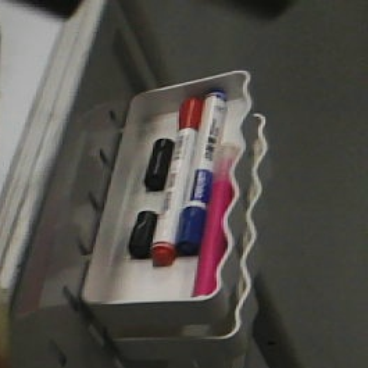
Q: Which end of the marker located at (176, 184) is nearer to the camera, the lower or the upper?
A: Lower
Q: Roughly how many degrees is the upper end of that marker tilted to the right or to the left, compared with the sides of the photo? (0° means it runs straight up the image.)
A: Right by 12 deg
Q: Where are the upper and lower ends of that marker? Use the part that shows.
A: (195, 97) and (158, 266)
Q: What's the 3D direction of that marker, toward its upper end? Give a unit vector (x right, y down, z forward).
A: [0.12, -0.74, 0.66]
